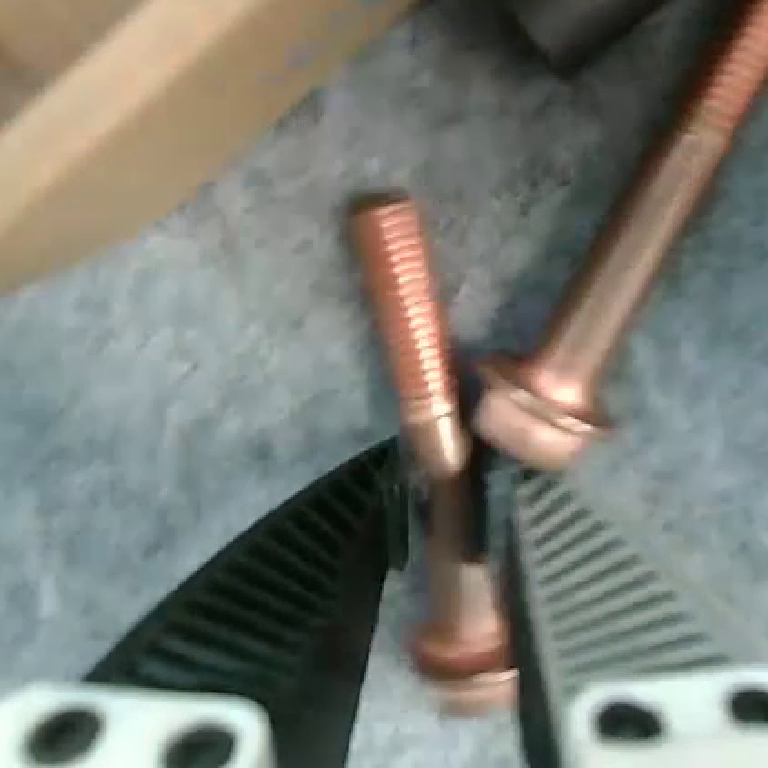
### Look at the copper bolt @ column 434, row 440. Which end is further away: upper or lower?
lower

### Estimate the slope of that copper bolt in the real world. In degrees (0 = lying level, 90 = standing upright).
1 degree

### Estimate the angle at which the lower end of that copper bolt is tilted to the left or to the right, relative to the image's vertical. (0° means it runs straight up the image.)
10 degrees right

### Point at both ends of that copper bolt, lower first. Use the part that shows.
column 483, row 707 and column 389, row 194

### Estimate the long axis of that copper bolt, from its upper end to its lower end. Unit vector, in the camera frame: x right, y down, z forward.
(0.19, 0.93, 0.32)

